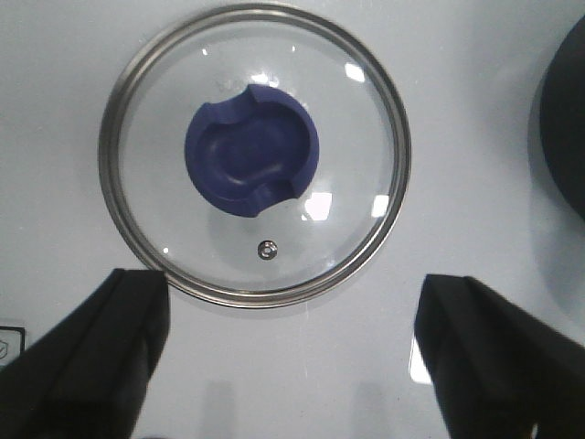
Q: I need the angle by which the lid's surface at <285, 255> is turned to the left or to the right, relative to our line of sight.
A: 0°
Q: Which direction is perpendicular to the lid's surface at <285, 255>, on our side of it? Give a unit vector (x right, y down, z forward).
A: (0.01, 0.06, -1.00)
